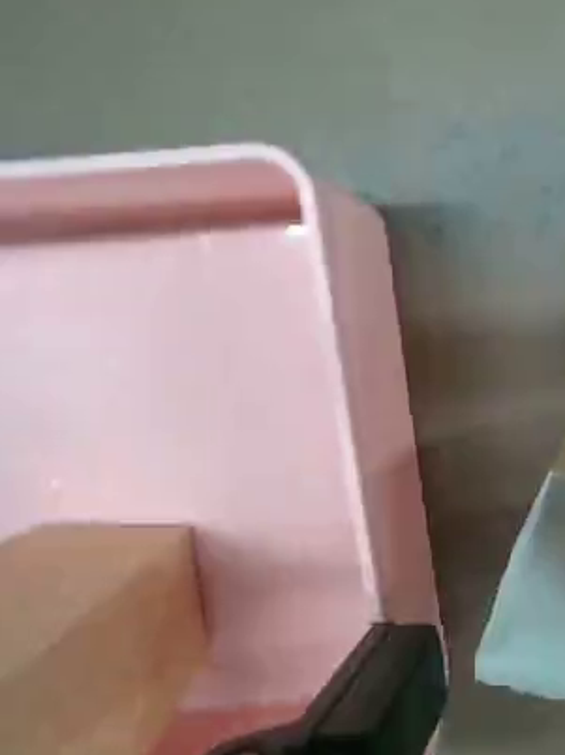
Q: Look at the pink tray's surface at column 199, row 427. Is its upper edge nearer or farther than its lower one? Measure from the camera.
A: Nearer.
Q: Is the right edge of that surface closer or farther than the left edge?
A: Closer.
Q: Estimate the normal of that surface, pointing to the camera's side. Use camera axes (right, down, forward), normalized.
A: [-0.37, 0.18, -0.91]
